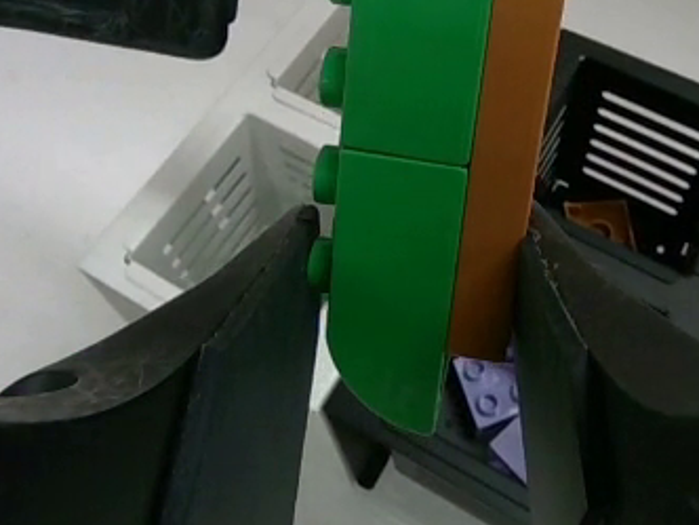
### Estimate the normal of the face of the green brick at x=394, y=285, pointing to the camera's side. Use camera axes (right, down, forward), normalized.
(-0.20, 0.50, -0.84)

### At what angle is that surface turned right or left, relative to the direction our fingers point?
Left by 6°

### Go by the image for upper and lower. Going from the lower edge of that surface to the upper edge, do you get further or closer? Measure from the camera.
Closer

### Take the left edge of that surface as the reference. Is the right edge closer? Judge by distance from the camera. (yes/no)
Yes

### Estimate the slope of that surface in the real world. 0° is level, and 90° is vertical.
56°

